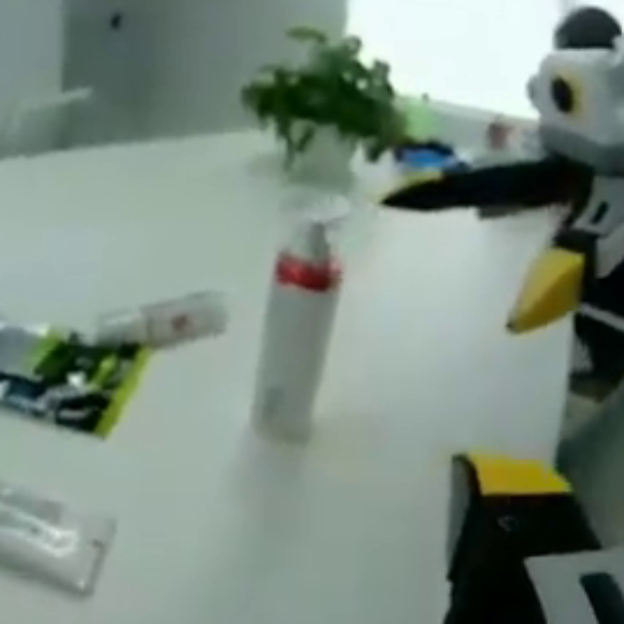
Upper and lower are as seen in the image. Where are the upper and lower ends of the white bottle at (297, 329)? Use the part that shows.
(315, 220) and (274, 436)
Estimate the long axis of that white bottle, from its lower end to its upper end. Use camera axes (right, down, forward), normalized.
[0.16, -0.89, -0.42]
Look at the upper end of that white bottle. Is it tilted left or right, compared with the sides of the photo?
right
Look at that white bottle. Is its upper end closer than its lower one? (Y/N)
Y
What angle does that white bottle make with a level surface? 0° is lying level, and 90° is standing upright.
88°
